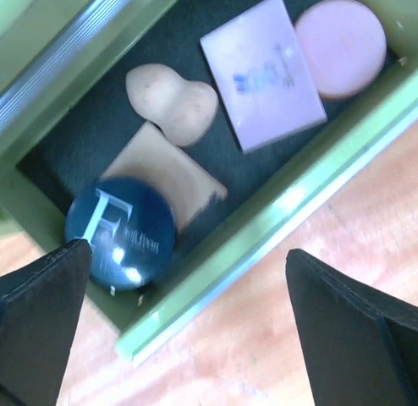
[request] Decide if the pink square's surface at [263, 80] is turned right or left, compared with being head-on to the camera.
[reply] left
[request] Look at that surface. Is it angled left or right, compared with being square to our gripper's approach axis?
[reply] left
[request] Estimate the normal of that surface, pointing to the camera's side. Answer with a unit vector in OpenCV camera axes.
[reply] [-0.35, 0.22, -0.91]
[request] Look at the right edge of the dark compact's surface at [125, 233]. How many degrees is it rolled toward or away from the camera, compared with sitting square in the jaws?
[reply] 0 degrees
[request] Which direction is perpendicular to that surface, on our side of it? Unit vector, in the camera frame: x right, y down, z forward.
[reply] [0.04, 0.06, -1.00]
